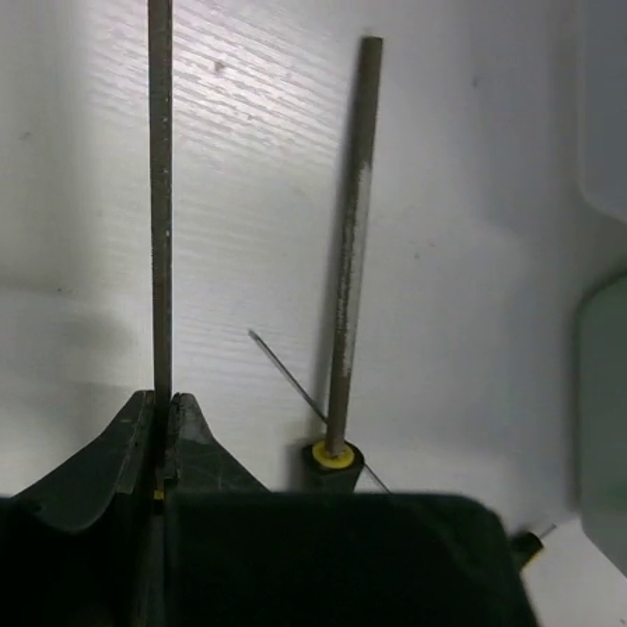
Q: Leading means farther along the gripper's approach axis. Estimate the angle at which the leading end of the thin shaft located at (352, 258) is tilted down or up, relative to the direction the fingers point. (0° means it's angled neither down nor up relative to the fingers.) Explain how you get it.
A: Ends: upper (371, 37); lower (333, 455)
Axis, lower to upper (right, down, forward): x=0.04, y=-0.89, z=-0.45
Fingers: x=-0.15, y=-0.74, z=0.66
Result: 69 deg up
